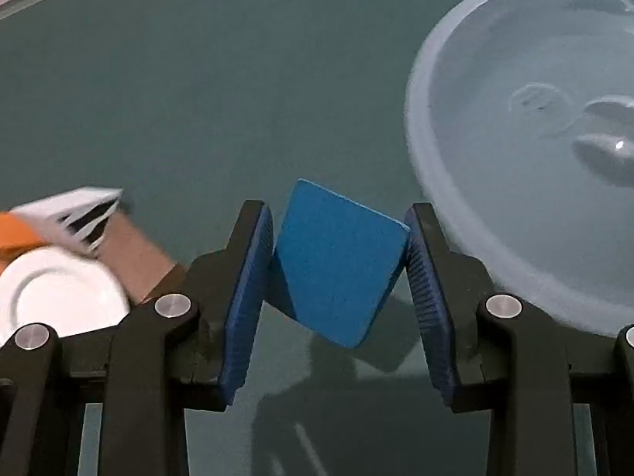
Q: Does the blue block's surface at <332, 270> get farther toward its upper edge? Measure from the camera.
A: no
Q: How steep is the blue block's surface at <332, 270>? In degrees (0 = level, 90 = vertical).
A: 31°
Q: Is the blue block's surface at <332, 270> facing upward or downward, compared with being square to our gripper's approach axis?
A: up
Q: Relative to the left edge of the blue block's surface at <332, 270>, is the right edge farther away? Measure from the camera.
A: no
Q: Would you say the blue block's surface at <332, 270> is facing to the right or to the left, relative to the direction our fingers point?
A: left
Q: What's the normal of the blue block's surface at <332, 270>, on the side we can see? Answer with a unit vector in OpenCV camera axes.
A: (-0.31, 0.09, -0.95)
